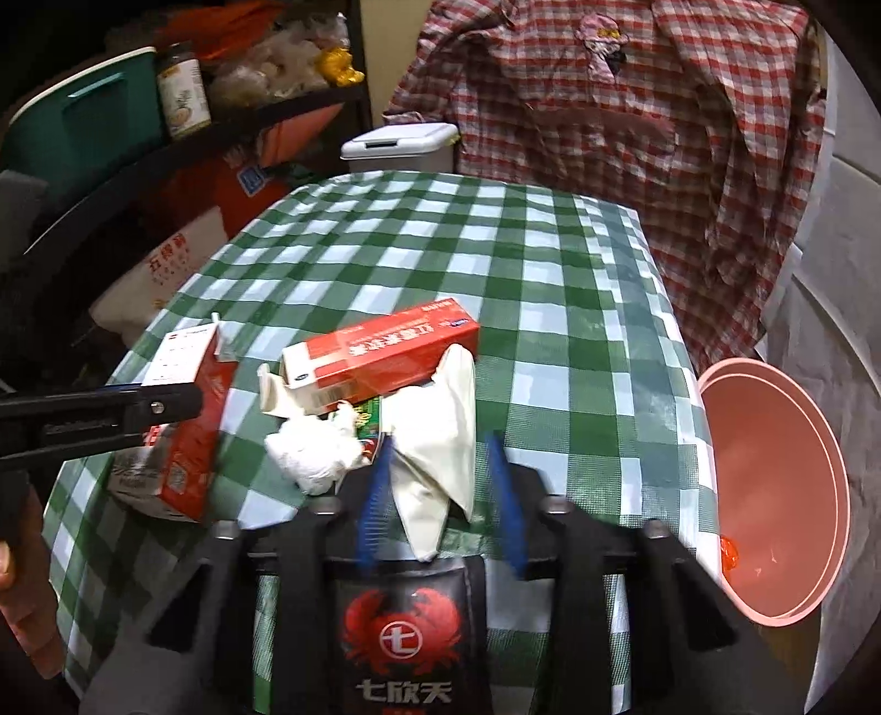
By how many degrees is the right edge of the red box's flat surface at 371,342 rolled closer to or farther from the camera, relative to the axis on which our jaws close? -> 1° farther.
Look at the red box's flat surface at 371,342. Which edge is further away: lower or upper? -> Upper.
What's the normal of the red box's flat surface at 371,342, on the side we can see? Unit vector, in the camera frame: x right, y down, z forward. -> [0.02, -0.72, -0.69]
